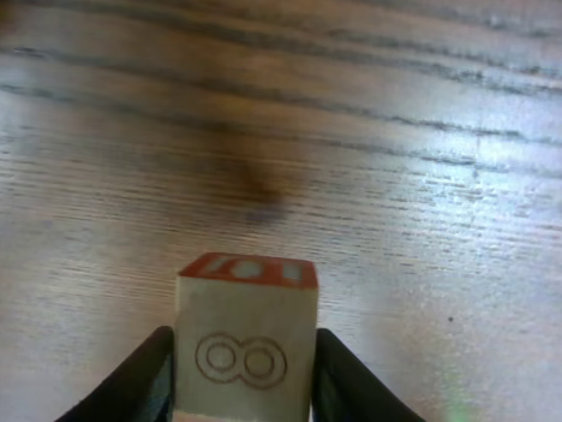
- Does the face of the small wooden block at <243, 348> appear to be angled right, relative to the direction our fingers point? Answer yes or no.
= no
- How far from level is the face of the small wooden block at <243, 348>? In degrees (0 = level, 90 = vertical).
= 42°
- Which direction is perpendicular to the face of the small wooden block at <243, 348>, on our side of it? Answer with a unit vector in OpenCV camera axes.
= [-0.05, 0.05, -1.00]
